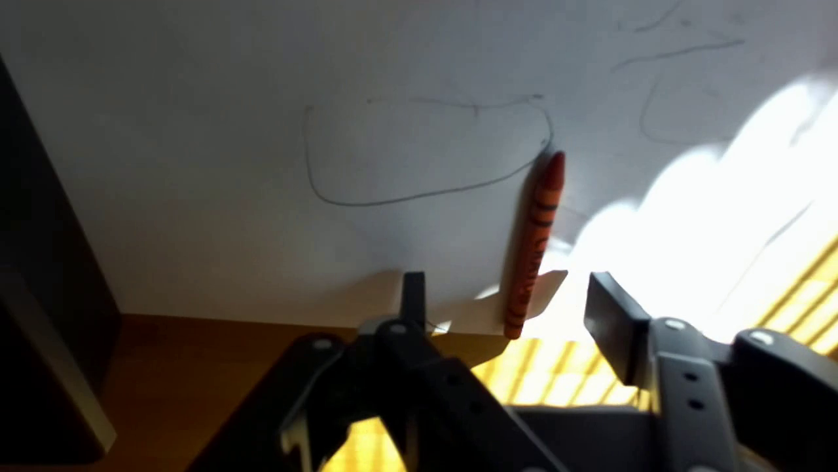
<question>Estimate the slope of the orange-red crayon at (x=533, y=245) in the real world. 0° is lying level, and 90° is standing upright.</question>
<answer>0 degrees</answer>
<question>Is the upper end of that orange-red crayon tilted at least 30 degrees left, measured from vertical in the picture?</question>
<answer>No</answer>
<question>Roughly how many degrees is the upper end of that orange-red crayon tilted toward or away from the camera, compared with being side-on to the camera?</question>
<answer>43 degrees toward</answer>
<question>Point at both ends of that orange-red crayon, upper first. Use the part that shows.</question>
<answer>(x=558, y=150) and (x=508, y=338)</answer>
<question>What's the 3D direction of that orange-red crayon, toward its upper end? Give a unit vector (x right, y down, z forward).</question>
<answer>(0.03, -0.75, -0.67)</answer>
